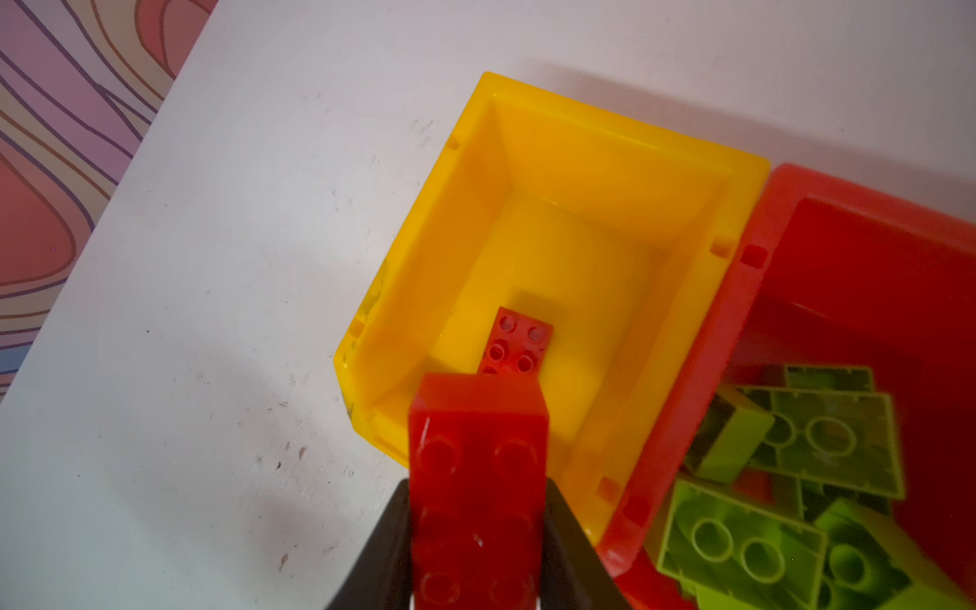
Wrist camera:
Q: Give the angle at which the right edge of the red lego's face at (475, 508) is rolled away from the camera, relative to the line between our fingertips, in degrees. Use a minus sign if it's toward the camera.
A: -1
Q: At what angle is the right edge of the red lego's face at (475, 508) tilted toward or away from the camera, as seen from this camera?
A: 0°
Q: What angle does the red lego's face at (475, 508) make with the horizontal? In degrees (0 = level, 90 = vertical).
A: 22°
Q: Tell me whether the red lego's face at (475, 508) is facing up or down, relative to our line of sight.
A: Down
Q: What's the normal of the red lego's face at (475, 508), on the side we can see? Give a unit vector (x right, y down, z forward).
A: [0.03, 0.13, -0.99]
